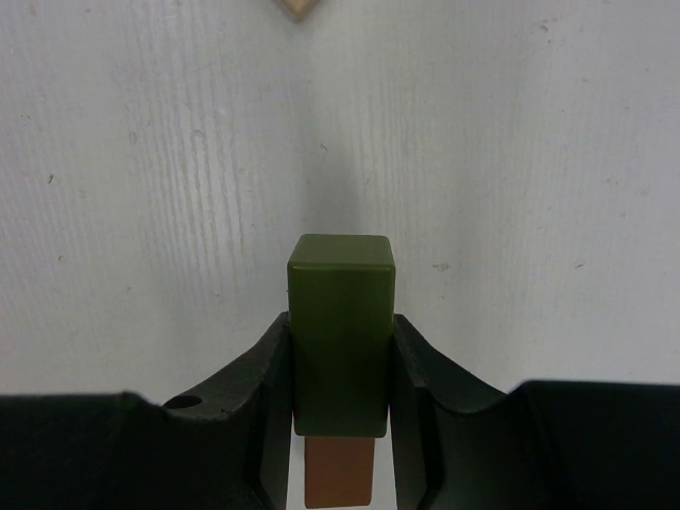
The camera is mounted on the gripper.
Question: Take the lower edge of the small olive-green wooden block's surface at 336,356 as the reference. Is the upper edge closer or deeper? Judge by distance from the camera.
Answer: Closer.

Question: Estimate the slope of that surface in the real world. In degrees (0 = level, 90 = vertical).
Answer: 6 degrees.

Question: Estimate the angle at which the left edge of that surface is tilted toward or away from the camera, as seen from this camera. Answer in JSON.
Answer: {"direction": "away", "degrees": 2}

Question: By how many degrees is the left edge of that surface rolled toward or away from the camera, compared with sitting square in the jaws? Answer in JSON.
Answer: {"direction": "none", "degrees": 0}

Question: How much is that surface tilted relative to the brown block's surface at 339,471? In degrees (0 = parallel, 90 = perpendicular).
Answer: 3 degrees.

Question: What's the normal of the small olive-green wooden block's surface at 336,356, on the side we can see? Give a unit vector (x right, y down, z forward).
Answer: (-0.03, 0.31, -0.95)

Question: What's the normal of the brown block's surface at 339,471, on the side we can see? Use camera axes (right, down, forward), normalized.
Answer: (-0.01, 0.36, -0.93)

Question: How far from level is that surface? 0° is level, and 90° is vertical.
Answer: 6 degrees.

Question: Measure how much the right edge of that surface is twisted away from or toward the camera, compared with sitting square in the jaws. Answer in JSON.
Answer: {"direction": "away", "degrees": 1}

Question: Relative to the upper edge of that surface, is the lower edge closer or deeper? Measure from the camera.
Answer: Deeper.

